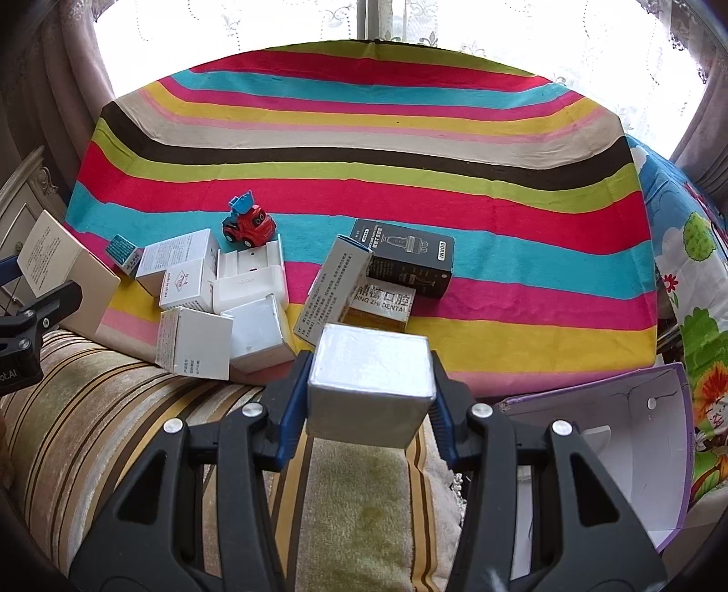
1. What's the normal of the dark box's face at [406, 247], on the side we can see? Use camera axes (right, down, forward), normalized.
[0.00, -0.51, -0.86]
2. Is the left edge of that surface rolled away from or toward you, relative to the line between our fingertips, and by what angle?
0 degrees
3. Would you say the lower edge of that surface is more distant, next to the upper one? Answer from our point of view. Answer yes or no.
no
